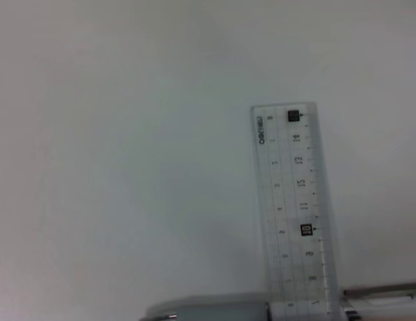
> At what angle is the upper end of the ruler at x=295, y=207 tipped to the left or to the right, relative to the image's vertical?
5 degrees to the left
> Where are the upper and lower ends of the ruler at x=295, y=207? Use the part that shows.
x=286, y=103 and x=306, y=320
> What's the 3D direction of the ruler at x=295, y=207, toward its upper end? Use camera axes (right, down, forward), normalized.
(-0.08, -0.99, 0.07)
